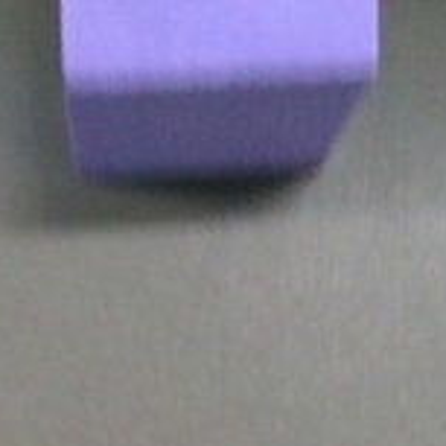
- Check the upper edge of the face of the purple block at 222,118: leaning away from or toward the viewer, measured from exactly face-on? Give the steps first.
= Normal (right, down, forward): x=0.04, y=0.96, z=-0.29
Result: Toward the viewer
